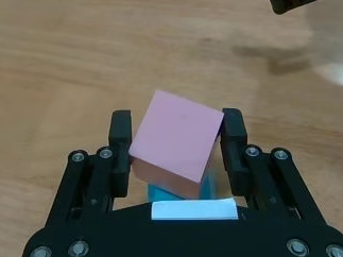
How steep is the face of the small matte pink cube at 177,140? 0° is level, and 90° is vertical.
11 deg
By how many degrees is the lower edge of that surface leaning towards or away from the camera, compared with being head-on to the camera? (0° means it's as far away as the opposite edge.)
Towards the camera by 21 deg
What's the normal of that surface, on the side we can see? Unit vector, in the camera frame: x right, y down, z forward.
x=0.02, y=-0.38, z=-0.92
